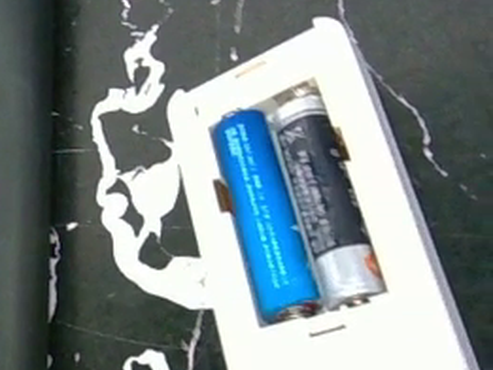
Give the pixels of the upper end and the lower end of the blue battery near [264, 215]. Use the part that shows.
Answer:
[235, 112] and [292, 319]
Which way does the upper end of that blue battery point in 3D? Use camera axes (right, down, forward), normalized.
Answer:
[-0.24, -0.85, 0.46]
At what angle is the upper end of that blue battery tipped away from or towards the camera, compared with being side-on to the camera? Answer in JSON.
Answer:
{"direction": "away", "degrees": 26}
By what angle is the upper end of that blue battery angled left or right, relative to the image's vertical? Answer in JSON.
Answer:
{"direction": "left", "degrees": 15}
